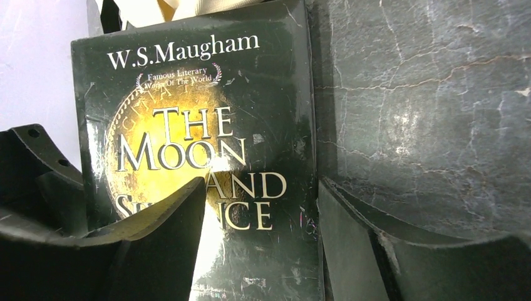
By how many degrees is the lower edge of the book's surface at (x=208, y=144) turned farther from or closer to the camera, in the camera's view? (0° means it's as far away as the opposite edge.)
3 degrees farther
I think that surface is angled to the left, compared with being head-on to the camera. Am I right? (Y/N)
Y
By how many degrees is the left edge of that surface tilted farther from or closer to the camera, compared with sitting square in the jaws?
12 degrees farther
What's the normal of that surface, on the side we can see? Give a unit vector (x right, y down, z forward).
[-0.21, 0.06, -0.98]
